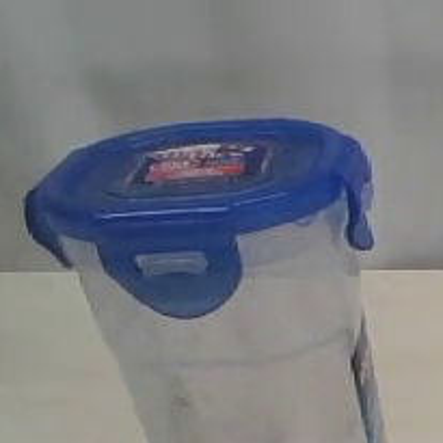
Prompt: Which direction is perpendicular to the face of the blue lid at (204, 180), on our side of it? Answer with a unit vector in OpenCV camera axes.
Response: [-0.22, -0.91, -0.35]

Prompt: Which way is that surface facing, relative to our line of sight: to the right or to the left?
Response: left

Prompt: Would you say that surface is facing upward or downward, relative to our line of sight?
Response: up

